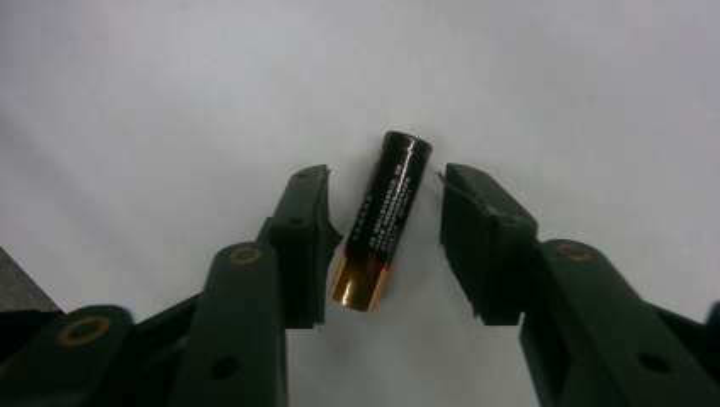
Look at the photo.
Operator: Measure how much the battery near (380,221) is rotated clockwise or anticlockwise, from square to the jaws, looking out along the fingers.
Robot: 18° clockwise
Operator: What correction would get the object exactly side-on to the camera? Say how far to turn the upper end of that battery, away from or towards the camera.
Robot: turn it 5° away from the camera
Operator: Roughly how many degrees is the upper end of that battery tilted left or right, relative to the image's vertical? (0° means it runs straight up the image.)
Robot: 19° right
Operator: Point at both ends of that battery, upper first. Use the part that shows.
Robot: (409,135) and (351,308)
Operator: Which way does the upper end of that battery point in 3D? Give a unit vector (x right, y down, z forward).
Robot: (0.31, -0.95, -0.06)
